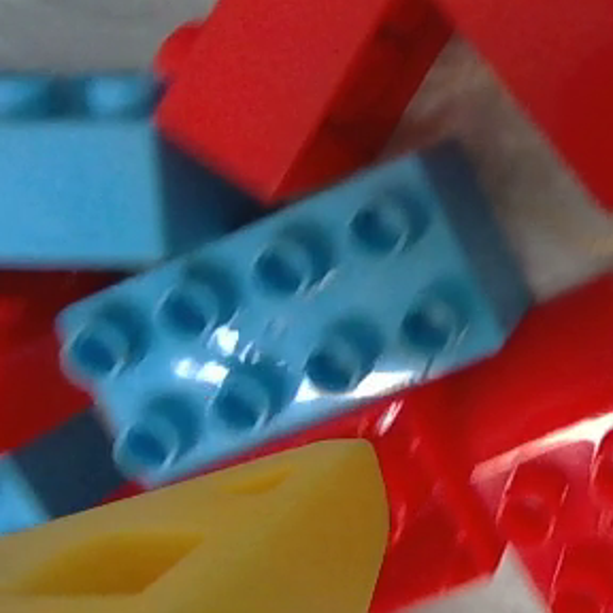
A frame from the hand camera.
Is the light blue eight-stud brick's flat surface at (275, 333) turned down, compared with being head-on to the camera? Yes.
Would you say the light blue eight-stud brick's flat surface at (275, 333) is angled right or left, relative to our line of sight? Left.
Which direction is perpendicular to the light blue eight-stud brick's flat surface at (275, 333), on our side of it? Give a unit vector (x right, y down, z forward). (-0.44, 0.31, -0.84)
